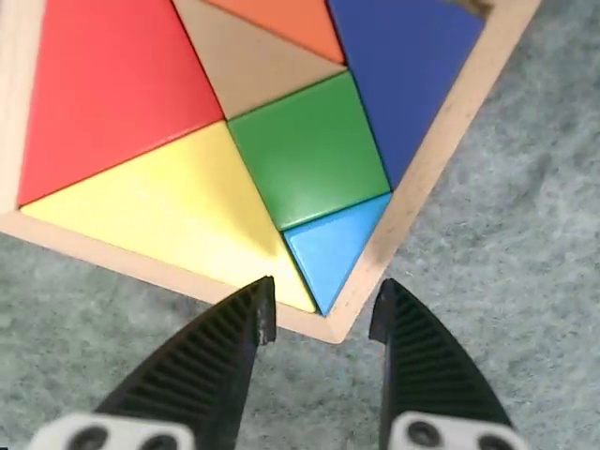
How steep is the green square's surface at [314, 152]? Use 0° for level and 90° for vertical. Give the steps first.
Normal (right, down, forward): x=-0.03, y=0.43, z=-0.90
Up: x=-0.05, y=0.43, z=-0.90
Result: 2 deg
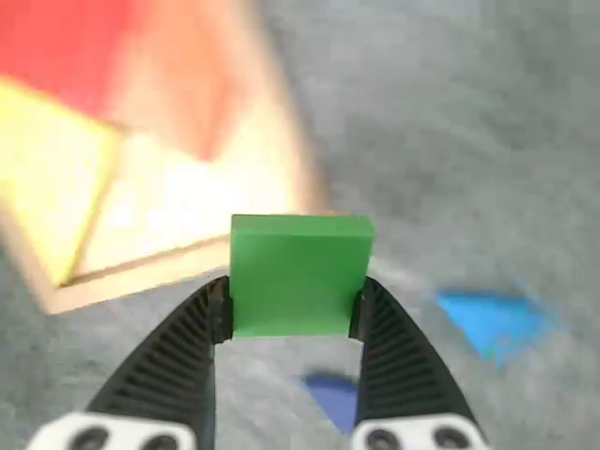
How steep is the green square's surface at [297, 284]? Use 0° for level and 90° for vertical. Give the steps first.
Normal (right, down, forward): x=0.06, y=0.50, z=-0.86
Up: x=-0.05, y=0.31, z=-0.95
Result: 14 deg
